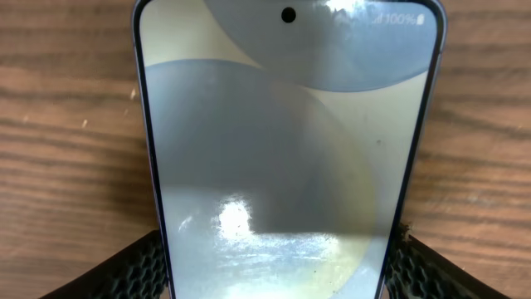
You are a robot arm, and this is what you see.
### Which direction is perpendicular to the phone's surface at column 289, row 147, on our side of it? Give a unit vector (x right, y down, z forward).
(-0.01, 0.35, -0.94)

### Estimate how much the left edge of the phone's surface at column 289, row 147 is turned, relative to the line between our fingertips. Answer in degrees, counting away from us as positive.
0

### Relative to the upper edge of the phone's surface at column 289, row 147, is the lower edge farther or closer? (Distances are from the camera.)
farther

